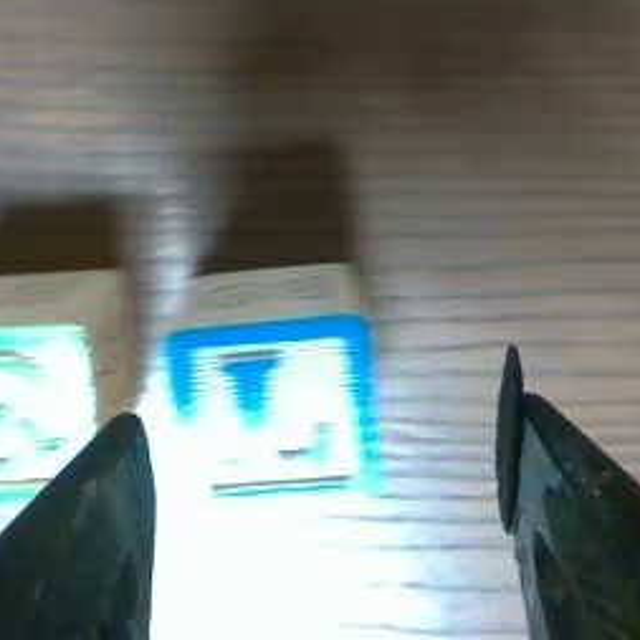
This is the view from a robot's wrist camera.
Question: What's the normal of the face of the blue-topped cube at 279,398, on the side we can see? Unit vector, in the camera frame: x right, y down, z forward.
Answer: (0.04, 0.30, -0.95)

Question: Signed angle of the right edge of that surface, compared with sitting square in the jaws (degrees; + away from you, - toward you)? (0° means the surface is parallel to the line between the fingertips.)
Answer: 2

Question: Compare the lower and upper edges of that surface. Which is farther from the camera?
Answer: the lower edge

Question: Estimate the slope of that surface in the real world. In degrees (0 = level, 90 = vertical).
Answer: 1°

